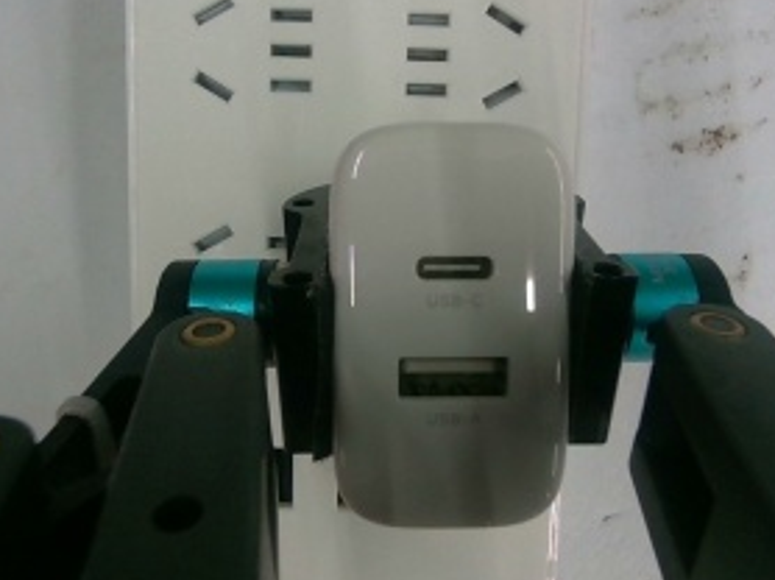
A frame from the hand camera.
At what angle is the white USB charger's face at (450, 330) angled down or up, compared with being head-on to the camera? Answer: down by 12 degrees
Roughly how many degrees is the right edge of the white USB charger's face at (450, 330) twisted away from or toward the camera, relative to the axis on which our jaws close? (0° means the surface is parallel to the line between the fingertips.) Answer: toward by 1 degree
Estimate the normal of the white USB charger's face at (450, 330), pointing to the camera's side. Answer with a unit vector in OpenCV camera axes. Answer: (0.00, 0.14, -0.99)
